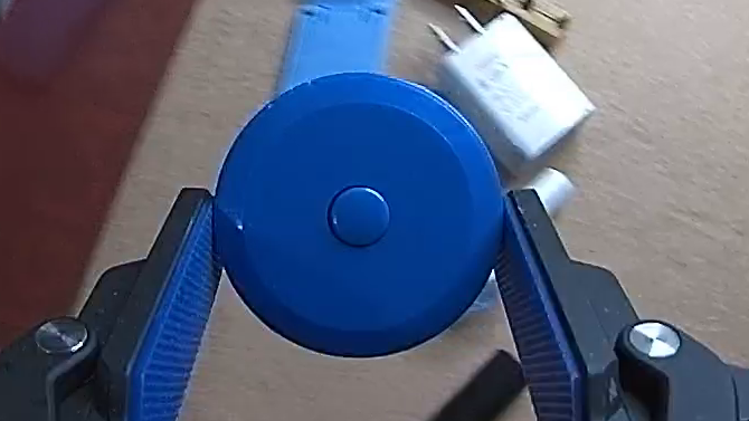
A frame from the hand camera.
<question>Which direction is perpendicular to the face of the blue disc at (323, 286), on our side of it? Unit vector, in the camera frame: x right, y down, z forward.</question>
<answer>x=-0.01, y=-0.02, z=-1.00</answer>
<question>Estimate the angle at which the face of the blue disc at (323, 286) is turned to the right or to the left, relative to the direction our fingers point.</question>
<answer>3° left</answer>
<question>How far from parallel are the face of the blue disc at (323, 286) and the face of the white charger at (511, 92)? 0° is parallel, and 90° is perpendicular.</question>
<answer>12°</answer>
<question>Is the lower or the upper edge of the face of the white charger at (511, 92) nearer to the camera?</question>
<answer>Lower</answer>
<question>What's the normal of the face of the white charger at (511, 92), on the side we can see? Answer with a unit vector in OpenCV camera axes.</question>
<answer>x=0.01, y=-0.22, z=-0.98</answer>
